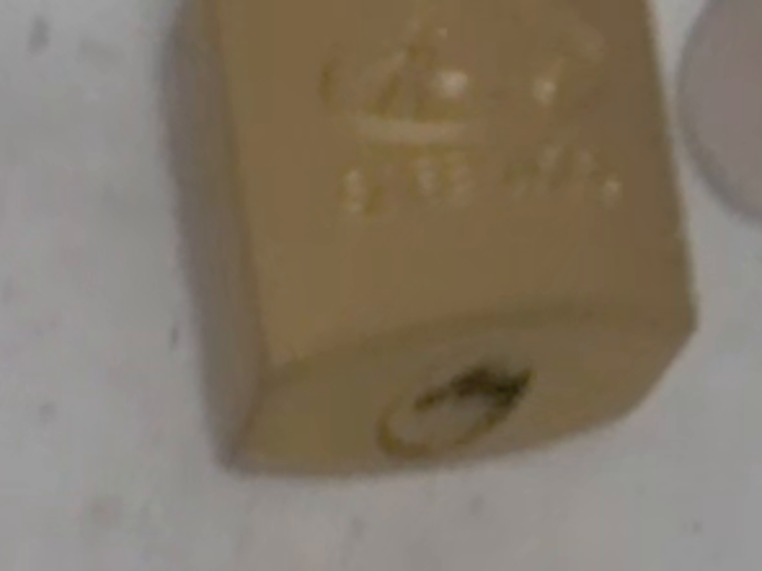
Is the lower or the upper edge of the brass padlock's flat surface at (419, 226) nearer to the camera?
the lower edge
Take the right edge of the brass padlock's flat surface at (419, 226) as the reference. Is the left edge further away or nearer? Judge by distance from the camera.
nearer
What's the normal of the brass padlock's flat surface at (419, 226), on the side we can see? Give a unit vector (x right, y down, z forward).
x=0.33, y=-0.56, z=-0.76
